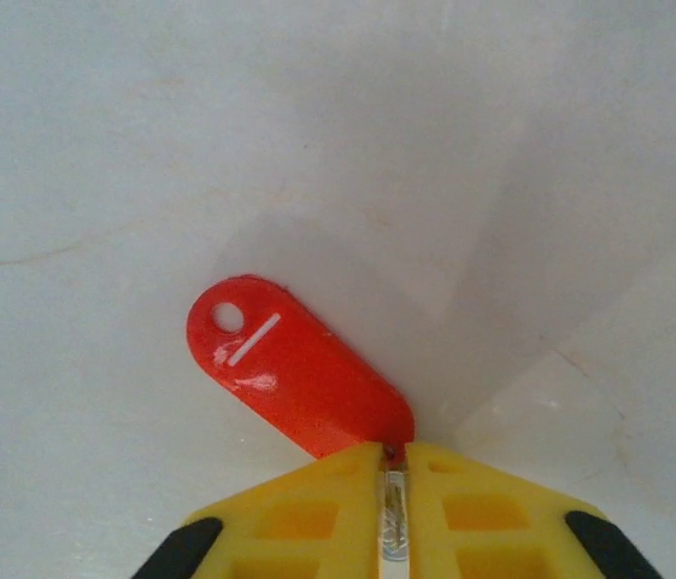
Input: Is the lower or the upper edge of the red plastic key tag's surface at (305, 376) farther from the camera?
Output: The lower edge
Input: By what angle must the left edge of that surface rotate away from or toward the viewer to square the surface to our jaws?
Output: Turn it away from the viewer by 2°
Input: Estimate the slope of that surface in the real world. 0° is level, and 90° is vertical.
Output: 3°
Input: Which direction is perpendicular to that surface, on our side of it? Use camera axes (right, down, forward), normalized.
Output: [-0.07, 0.29, -0.95]
